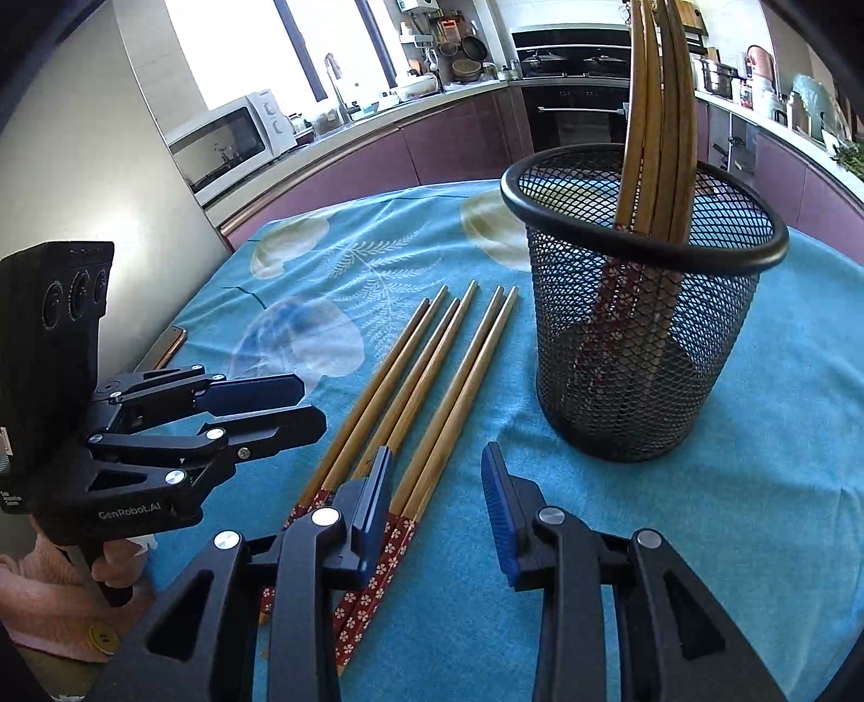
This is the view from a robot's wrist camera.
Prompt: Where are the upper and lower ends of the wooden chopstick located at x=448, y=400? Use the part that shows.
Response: x=502, y=287 and x=392, y=512

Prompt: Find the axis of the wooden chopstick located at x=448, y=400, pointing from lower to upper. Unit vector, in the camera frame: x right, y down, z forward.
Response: (0.42, -0.73, 0.54)

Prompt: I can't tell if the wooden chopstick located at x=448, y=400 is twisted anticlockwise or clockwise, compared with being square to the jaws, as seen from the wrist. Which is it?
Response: Clockwise

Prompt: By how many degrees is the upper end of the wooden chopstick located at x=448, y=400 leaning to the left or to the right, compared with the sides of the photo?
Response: 26 degrees right

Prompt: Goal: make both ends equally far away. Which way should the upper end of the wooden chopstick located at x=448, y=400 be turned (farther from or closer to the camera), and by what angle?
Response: Turn it 31 degrees closer to the camera

